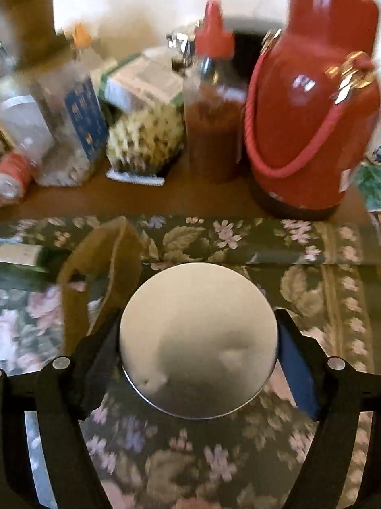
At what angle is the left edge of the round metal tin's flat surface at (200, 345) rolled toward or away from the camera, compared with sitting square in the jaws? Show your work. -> Normal (right, down, forward): [-0.01, -0.45, -0.89]
Line between the fingertips: [1.00, 0.00, -0.02]
Result: 0°.
